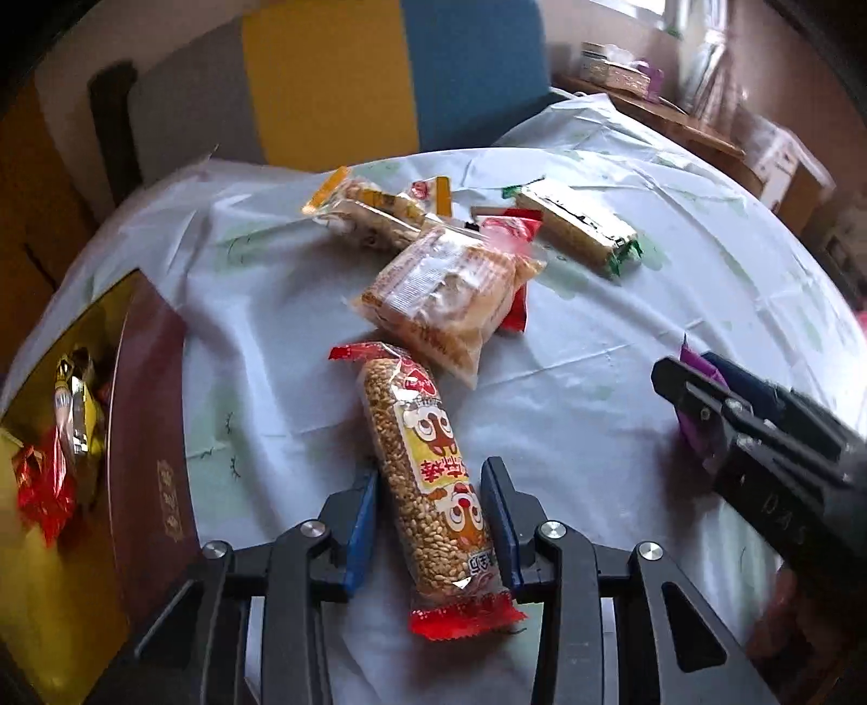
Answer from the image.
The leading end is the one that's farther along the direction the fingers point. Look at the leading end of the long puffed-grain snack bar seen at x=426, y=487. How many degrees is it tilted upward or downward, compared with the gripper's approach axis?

44 deg upward

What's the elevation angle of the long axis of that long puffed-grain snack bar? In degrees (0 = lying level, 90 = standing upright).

1 deg

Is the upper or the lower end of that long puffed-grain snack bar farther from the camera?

the upper end

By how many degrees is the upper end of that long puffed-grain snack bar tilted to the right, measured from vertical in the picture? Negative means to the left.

-17

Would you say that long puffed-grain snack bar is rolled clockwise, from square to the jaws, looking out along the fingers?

no

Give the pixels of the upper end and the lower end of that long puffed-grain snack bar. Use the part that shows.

x=383, y=334 and x=474, y=635

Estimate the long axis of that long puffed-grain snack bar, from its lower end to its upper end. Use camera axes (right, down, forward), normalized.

[-0.29, -0.79, 0.55]

